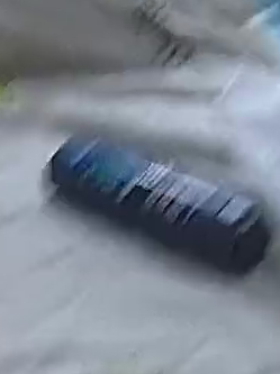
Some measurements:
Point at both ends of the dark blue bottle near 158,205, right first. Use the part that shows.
267,253 and 48,160

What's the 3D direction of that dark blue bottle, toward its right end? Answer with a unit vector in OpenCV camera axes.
[0.74, 0.31, -0.59]

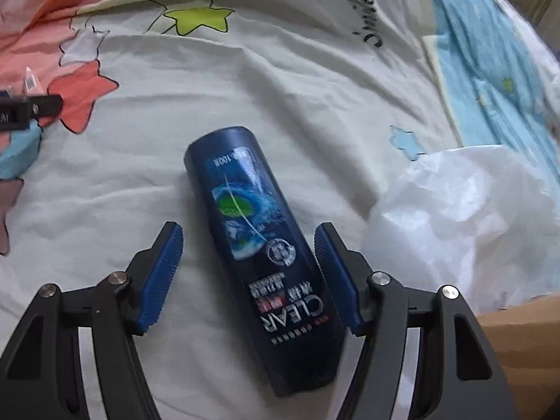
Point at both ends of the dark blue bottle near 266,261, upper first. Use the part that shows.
215,131 and 320,387

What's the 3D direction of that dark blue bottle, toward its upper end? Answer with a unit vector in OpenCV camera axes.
[-0.39, -0.90, 0.21]

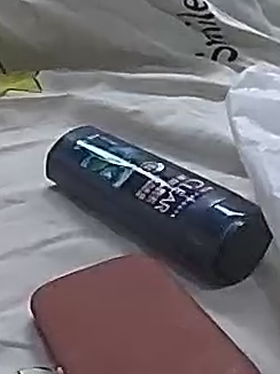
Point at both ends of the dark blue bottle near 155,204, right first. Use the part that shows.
257,268 and 52,143

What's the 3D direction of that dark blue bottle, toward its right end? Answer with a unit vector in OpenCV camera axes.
[0.63, 0.37, -0.69]

